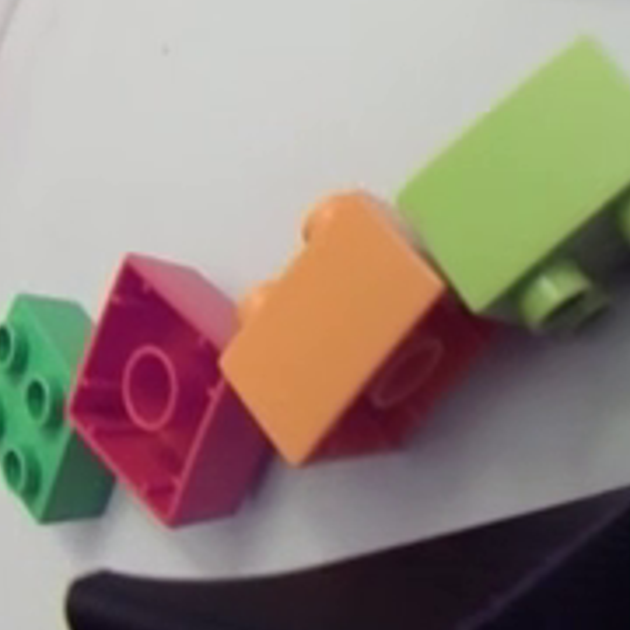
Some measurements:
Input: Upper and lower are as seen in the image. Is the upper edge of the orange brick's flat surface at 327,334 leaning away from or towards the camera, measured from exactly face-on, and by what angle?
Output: 4 degrees away from the camera
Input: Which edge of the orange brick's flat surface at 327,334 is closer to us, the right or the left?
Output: the right edge
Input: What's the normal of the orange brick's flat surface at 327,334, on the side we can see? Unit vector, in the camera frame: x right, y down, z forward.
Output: x=-0.52, y=-0.08, z=-0.85
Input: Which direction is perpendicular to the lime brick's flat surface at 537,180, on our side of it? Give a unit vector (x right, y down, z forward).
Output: x=-0.53, y=-0.09, z=-0.84
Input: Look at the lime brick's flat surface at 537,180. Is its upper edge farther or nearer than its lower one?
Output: farther
